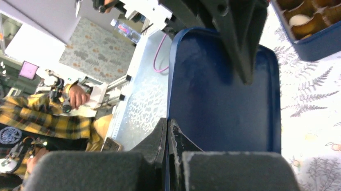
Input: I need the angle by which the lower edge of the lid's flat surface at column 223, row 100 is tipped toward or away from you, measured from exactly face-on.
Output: Toward by 3 degrees
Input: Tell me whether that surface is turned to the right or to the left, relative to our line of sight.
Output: Right
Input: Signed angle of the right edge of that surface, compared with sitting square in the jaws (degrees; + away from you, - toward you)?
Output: 27
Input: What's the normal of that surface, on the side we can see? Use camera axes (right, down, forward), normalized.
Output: (0.45, -0.06, -0.89)
